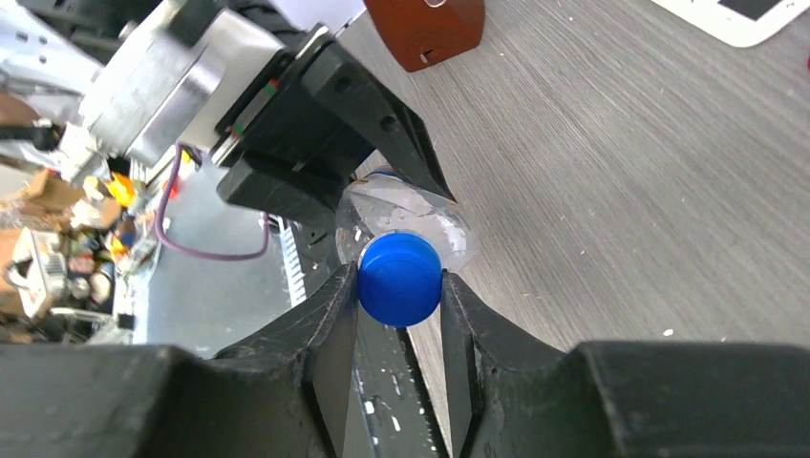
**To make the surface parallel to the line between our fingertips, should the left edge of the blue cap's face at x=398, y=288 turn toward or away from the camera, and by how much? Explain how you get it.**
Normal (right, down, forward): [-0.03, 0.25, -0.97]
Line between the fingertips: [1.00, 0.01, -0.01]
Result: Turn it toward the camera by 1 deg.

